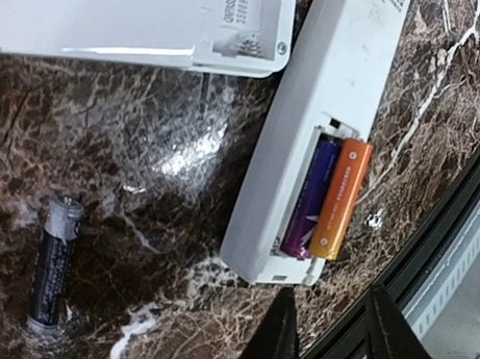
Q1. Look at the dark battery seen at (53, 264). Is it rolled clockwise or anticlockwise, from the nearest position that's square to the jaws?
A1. clockwise

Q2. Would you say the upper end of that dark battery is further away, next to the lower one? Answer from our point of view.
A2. no

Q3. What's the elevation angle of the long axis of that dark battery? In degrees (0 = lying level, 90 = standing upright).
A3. 1 degree

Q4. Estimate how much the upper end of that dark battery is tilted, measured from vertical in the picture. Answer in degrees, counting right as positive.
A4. 11

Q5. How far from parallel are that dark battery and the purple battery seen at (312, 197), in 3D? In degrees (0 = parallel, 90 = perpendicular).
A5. 1 degree

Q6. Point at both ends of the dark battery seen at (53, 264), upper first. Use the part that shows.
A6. (68, 197) and (42, 333)

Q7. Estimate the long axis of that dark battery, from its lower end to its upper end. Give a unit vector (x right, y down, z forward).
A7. x=0.34, y=-0.94, z=-0.08

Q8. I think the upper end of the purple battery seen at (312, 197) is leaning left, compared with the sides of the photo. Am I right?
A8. no

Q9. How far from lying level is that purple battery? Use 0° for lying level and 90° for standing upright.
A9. 0 degrees

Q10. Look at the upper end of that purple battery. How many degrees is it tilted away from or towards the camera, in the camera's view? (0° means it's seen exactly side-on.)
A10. 4 degrees towards

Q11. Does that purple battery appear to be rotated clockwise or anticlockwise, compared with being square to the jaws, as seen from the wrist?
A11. clockwise

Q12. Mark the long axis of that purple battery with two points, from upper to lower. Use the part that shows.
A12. (332, 138) and (291, 256)

